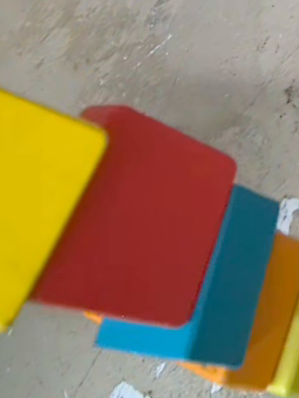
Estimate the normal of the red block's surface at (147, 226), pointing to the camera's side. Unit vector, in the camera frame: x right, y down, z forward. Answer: [0.49, 0.06, -0.87]
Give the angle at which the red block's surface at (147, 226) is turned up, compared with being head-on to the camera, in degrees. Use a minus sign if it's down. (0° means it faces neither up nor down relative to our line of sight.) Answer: -6
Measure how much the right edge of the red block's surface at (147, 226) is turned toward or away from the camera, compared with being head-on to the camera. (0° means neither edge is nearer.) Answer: 29 degrees away
